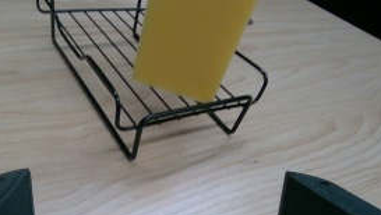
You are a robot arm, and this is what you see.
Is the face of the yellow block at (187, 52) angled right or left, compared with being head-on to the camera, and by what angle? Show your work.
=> Normal (right, down, forward): x=-0.08, y=0.53, z=-0.84
Result: Left by 5°
